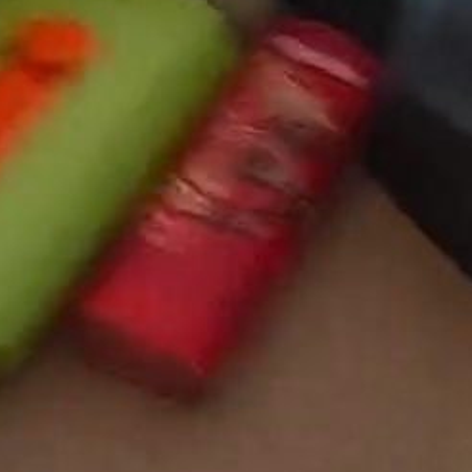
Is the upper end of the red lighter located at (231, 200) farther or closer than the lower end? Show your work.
Ends: upper (344, 34); lower (117, 370)
Axis, lower to upper (right, down, forward): x=0.42, y=-0.64, z=0.65
Result: Farther

